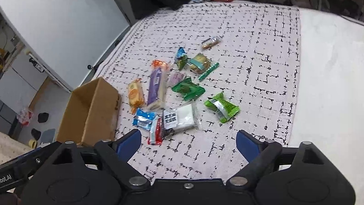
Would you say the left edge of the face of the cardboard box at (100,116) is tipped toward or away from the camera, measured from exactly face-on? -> toward
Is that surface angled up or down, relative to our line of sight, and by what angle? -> up by 16°
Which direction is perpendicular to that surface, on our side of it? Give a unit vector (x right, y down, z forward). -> [0.90, -0.27, -0.34]
